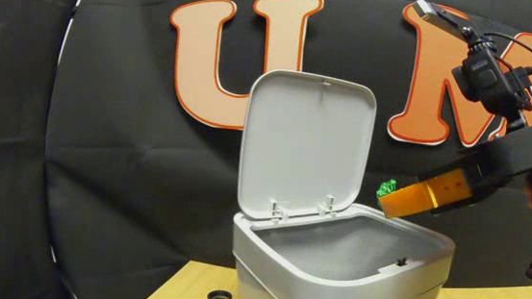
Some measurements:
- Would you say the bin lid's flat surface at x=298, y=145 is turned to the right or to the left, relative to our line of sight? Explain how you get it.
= Normal (right, down, forward): [0.44, 0.19, -0.88]
Result: right
